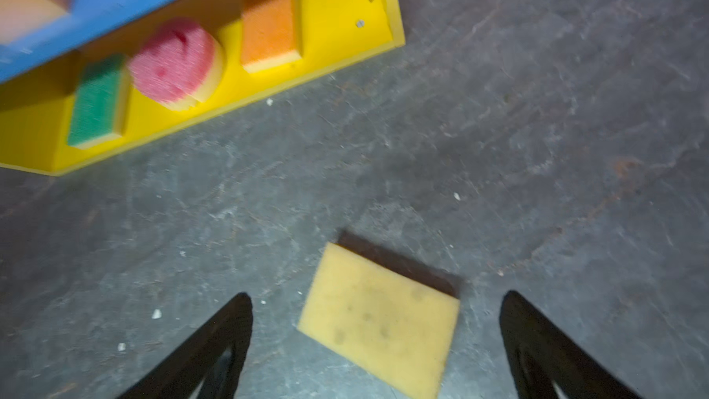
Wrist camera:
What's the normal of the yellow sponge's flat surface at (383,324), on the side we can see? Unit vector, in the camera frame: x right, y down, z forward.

[-0.33, -0.13, -0.94]

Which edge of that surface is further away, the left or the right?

the left edge

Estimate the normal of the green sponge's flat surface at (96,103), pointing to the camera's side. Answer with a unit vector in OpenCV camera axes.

[-0.31, -0.13, -0.94]

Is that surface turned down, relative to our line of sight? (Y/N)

N

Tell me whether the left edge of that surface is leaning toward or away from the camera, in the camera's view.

away from the camera

